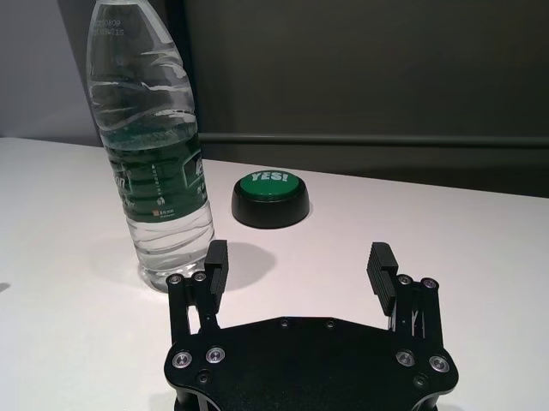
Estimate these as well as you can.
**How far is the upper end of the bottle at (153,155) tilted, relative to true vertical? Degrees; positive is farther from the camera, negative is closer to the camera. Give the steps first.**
Ends: upper (119,0); lower (182,286)
Axis, lower to upper (right, down, forward): (-0.05, -0.89, -0.46)
Up: (-0.04, -0.87, -0.49)
Result: 2

